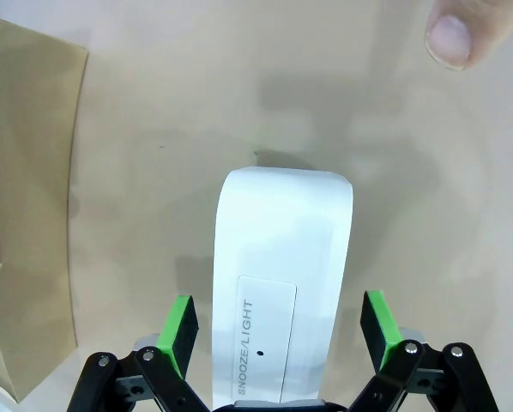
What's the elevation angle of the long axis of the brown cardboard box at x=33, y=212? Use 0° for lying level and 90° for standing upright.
3°
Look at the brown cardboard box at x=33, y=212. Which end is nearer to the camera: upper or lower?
The upper end
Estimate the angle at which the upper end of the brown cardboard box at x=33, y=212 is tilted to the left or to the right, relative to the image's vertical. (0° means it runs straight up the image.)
To the right by 1°
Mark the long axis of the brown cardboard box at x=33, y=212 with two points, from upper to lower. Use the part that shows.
x=63, y=29 and x=57, y=397
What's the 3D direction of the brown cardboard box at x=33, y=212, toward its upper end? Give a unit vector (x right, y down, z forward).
(0.18, -0.97, -0.16)
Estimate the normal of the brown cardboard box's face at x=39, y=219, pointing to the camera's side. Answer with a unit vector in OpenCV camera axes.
(0.97, 0.20, -0.11)
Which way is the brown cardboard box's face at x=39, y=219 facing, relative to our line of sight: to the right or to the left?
To the right
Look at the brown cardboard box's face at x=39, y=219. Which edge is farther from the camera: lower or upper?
The lower edge
